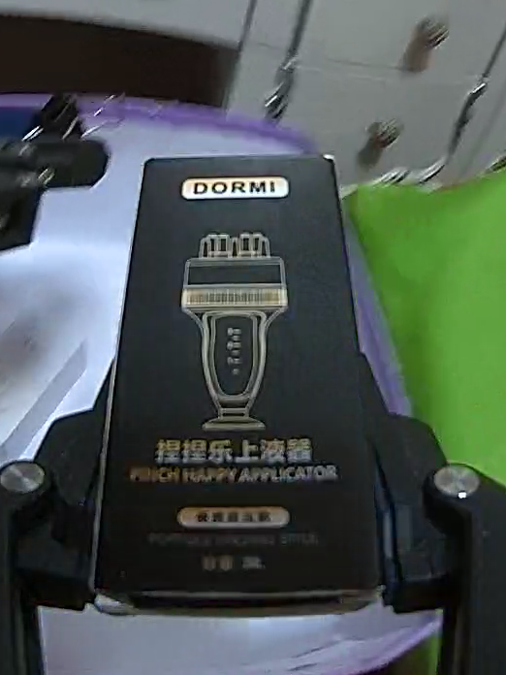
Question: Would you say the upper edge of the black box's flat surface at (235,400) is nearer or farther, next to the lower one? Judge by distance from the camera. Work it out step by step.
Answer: Normal (right, down, forward): x=-0.03, y=-0.47, z=-0.88
Result: farther

